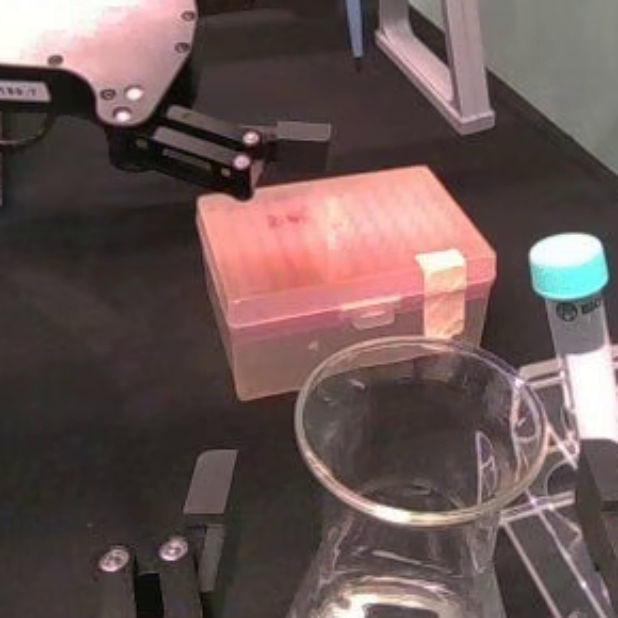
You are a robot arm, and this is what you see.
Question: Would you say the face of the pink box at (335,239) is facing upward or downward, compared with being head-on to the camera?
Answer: Up

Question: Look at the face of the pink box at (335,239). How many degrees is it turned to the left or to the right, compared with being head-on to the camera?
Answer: 3 degrees right

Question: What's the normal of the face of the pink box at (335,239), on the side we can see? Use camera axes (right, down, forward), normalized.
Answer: (0.01, -0.74, -0.67)

